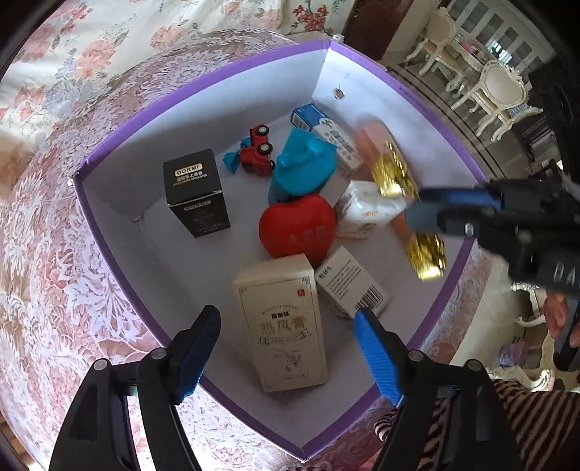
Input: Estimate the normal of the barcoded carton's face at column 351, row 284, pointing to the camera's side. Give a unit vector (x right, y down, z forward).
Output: x=0.20, y=-0.30, z=-0.93
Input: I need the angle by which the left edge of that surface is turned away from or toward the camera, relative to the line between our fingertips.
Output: 10° toward.
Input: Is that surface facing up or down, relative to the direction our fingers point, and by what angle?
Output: 29° up.
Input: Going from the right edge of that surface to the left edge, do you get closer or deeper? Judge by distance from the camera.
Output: Closer.
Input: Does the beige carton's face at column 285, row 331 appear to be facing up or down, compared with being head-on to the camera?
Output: Down.
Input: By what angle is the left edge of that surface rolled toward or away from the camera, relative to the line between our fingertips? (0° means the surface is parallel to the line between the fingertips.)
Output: 2° toward.
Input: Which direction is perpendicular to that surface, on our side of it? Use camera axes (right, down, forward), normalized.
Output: x=0.07, y=0.08, z=-0.99
